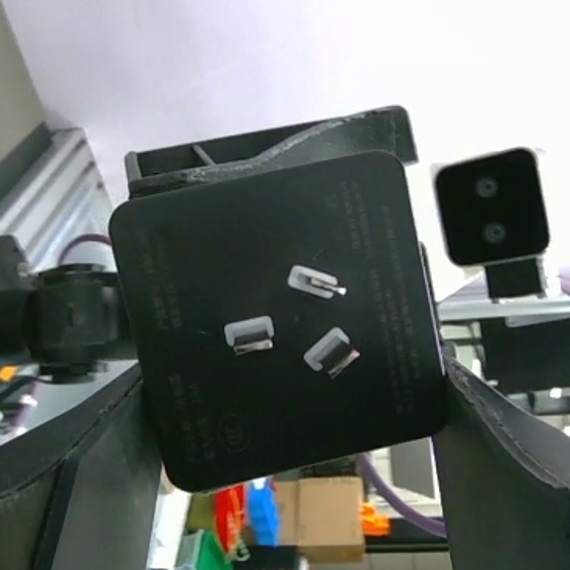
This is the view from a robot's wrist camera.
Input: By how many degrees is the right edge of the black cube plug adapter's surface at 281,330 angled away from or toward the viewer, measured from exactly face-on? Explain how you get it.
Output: Normal (right, down, forward): x=0.02, y=0.06, z=-1.00
Result: 1° away from the viewer
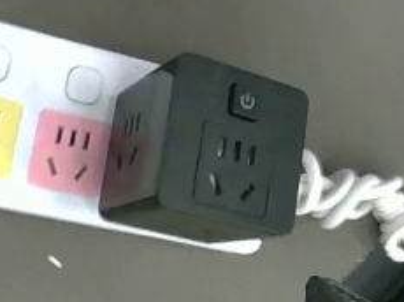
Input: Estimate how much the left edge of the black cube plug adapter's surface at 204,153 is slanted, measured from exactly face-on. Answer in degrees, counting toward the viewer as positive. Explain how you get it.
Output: Normal (right, down, forward): x=0.45, y=-0.04, z=-0.89
Result: 27
